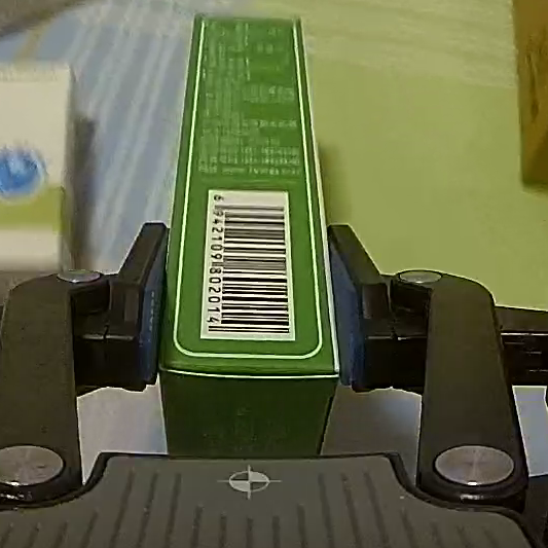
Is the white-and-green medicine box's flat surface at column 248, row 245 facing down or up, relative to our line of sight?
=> Up
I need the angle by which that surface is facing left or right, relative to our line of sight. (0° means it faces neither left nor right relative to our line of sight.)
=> 1 degree right
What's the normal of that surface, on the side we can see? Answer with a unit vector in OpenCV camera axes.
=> [0.03, -0.66, -0.75]
